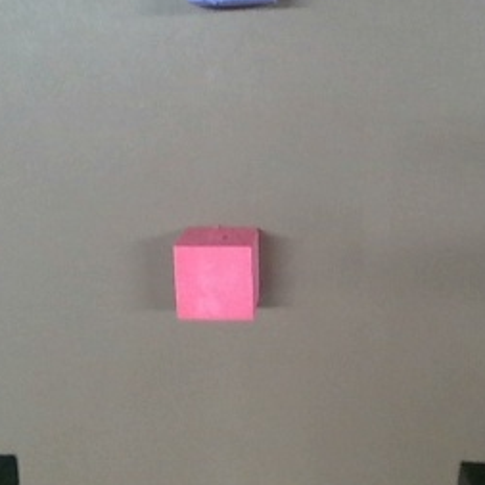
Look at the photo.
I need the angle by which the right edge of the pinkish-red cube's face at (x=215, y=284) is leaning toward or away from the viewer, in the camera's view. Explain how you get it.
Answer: Normal (right, down, forward): [-0.12, 0.24, -0.96]
Result: 9° toward the viewer
